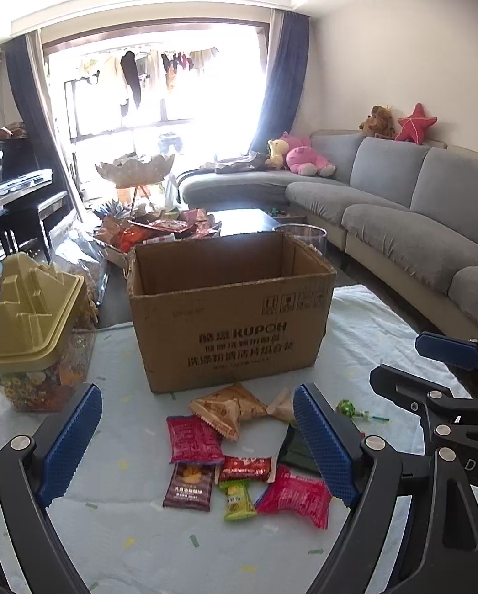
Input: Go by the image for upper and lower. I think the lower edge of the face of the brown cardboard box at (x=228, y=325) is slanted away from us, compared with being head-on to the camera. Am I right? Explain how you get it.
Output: Normal (right, down, forward): x=0.26, y=0.53, z=-0.81
Result: Yes.
